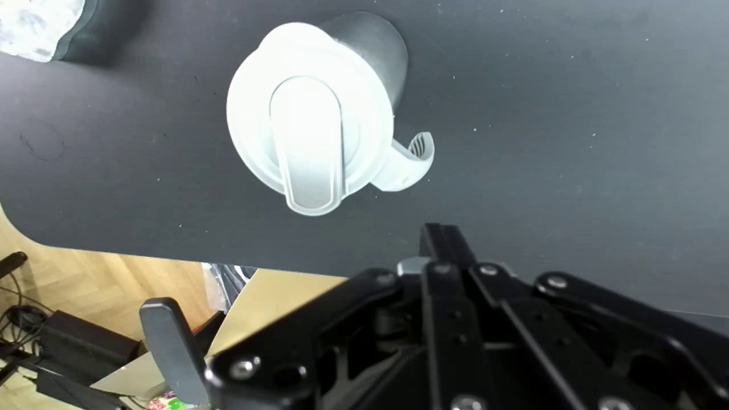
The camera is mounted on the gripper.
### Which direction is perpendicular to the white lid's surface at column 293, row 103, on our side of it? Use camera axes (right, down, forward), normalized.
x=-0.23, y=0.36, z=-0.90

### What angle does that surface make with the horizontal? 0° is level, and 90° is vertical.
8 deg

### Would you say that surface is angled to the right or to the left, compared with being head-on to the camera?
To the left

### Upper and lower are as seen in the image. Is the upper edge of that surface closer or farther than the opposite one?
Closer

